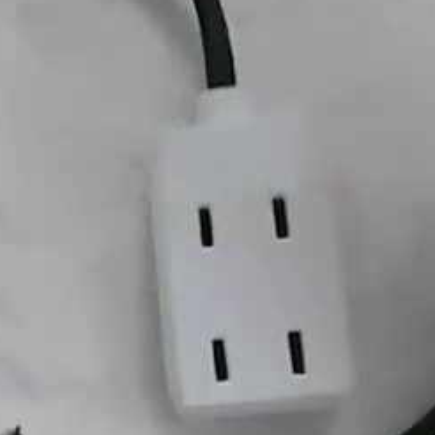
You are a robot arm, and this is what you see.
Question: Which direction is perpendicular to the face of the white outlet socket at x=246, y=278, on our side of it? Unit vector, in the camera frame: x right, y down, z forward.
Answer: [-0.01, -0.21, -0.98]

